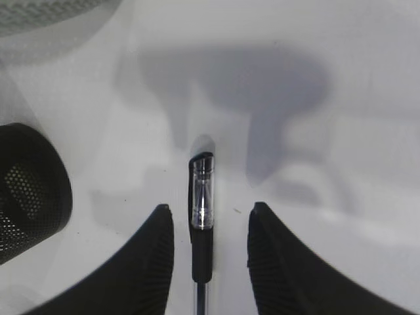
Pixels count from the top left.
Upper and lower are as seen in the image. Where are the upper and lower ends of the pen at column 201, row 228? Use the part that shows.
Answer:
column 201, row 152 and column 202, row 314
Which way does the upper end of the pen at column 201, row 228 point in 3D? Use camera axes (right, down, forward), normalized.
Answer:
[0.00, -0.94, -0.35]
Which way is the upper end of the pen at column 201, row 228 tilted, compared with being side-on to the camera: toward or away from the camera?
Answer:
toward
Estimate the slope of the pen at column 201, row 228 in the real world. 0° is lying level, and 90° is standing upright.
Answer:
0 deg
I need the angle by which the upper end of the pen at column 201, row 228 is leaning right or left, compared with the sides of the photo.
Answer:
0 deg
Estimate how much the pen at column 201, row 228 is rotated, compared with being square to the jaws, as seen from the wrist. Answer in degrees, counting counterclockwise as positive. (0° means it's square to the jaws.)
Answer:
0
